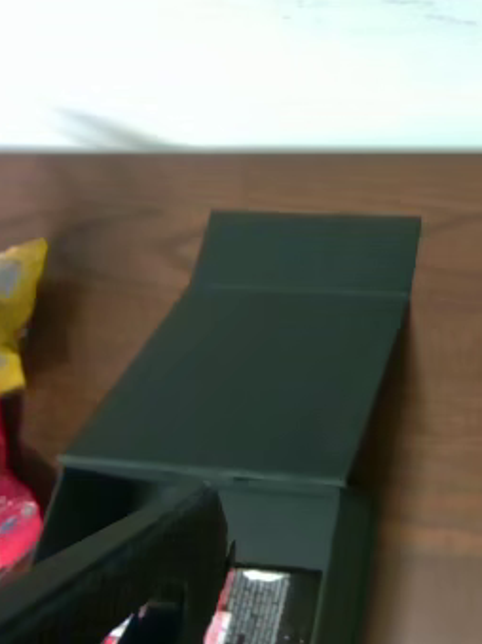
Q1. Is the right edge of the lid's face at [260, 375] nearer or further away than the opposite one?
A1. Nearer.

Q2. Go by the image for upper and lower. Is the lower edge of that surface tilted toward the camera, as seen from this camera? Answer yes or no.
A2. Yes.

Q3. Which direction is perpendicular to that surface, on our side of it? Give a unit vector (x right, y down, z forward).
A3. [-0.30, -0.73, -0.61]

